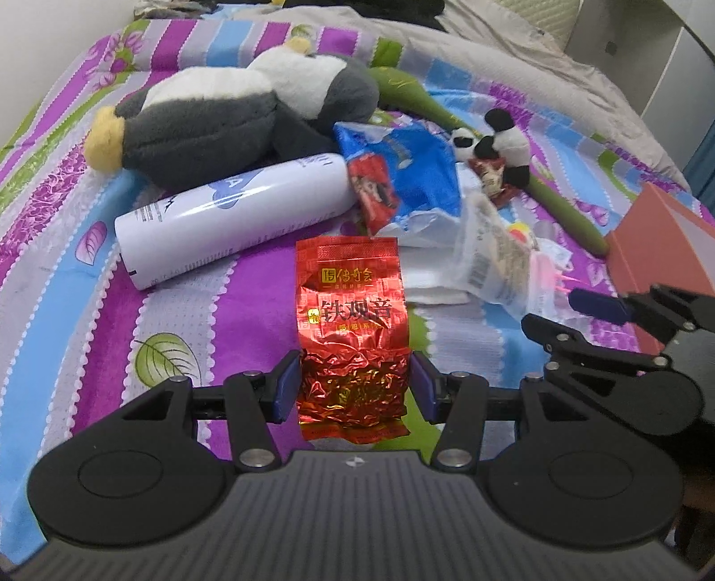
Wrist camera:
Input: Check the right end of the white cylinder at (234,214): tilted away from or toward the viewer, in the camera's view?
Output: away from the viewer
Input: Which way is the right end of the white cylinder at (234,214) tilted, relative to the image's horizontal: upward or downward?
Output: upward
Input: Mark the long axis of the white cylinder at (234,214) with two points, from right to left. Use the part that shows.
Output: (350,177) and (123,259)
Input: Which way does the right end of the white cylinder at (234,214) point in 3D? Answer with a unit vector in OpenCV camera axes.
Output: x=0.80, y=-0.40, z=0.46
